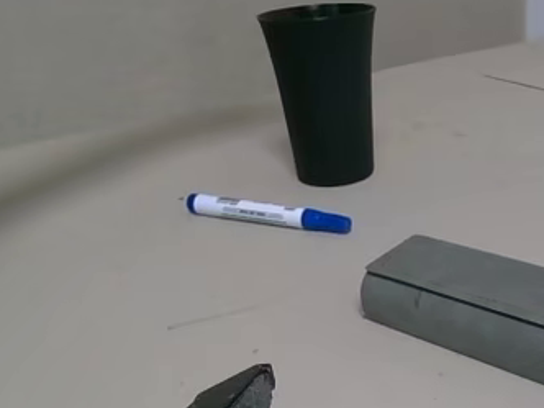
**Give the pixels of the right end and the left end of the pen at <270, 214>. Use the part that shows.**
<351, 225> and <185, 202>

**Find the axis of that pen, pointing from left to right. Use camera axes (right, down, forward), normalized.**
[0.84, 0.09, -0.54]

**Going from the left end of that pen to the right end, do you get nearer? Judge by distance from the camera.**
Yes.

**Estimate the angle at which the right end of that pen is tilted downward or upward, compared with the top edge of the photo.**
Down by 8 degrees.

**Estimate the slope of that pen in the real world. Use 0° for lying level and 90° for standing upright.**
1 degree.

